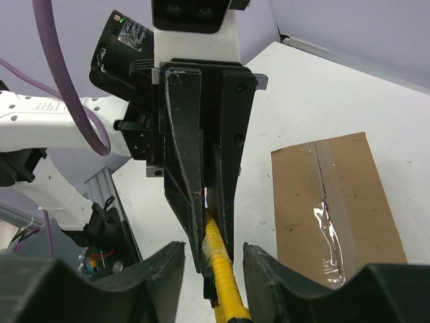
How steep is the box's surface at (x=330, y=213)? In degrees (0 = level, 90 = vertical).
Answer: 0 degrees
